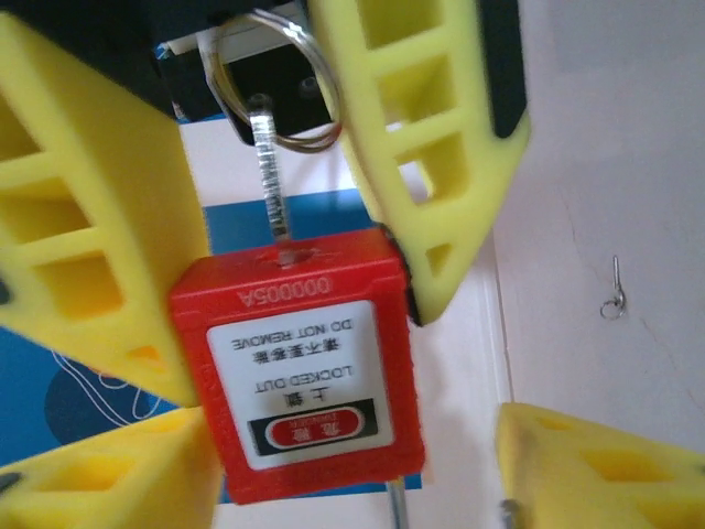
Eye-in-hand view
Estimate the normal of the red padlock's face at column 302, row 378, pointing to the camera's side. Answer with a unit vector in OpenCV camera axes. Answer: [0.05, 0.30, -0.95]
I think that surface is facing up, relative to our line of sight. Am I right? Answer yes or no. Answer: no
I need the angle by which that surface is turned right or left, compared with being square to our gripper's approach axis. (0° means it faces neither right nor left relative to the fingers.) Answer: 3 degrees right
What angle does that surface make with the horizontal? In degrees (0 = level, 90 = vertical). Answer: 86 degrees
